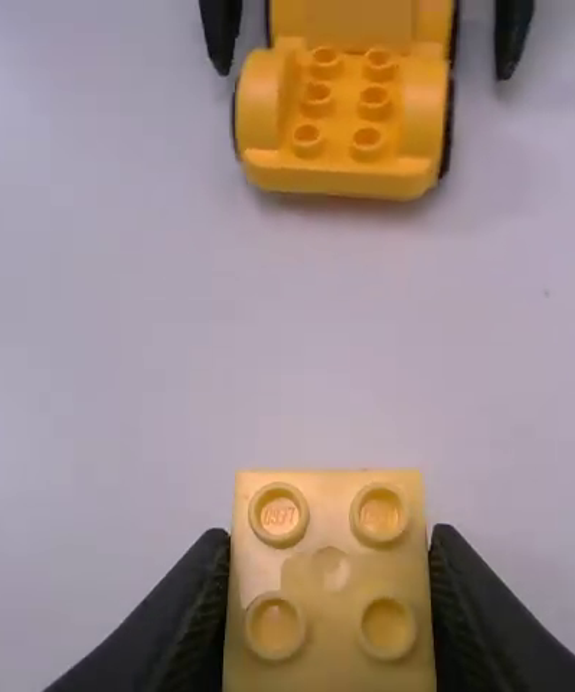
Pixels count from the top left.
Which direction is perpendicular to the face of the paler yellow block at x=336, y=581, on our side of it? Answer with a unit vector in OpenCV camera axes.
x=-0.05, y=-0.46, z=-0.89
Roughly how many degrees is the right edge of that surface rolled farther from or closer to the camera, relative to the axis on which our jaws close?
2 deg farther from the camera
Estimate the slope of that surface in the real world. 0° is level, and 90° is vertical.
5 deg
